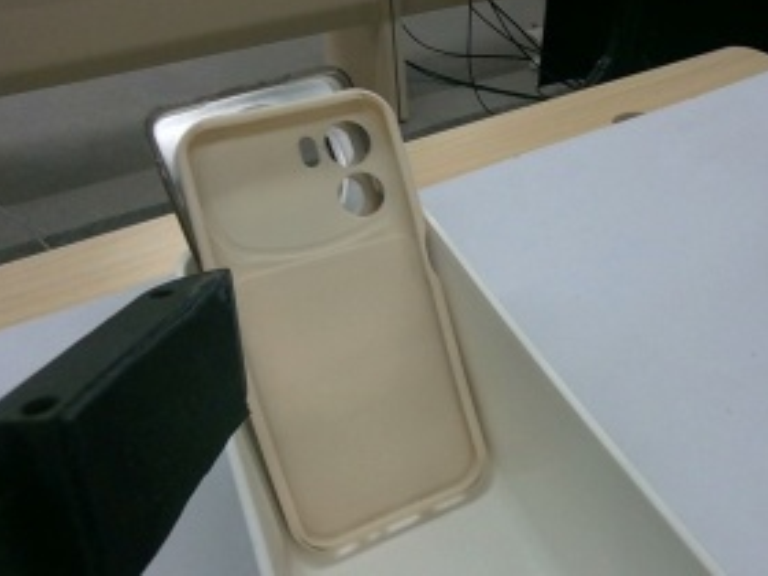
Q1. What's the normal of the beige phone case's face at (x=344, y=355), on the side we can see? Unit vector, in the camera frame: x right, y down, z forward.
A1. (0.14, 0.03, -0.99)

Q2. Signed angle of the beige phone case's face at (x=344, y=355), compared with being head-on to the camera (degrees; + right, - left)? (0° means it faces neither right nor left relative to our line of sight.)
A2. 5

